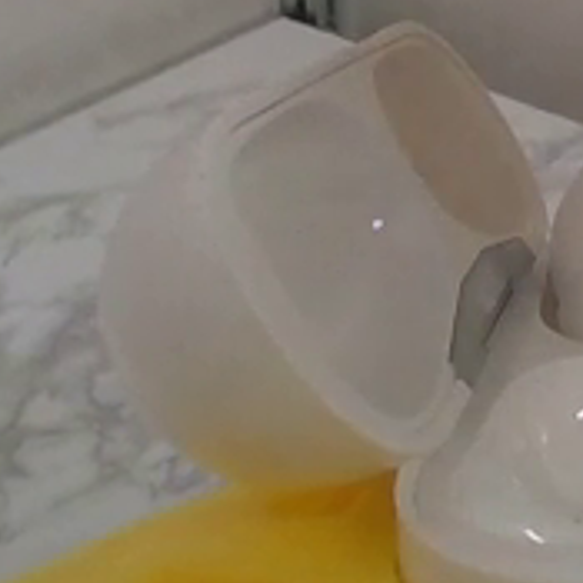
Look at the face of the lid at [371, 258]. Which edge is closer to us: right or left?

the left edge

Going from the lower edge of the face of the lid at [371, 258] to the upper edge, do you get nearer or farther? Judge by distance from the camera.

farther

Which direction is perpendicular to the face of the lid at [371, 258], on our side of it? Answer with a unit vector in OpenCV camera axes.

(0.75, -0.43, -0.50)

